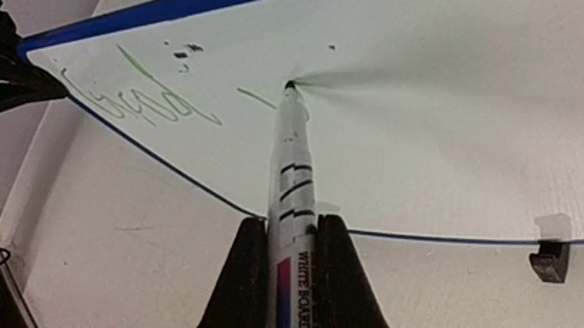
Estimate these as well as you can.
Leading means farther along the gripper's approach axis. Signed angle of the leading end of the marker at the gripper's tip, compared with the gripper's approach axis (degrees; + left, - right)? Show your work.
Ends: upper (290,82); lower (294,327)
Axis, lower to upper (right, down, forward): x=-0.01, y=-0.58, z=0.81
Fingers: x=0.00, y=-0.73, z=0.68
Result: 1
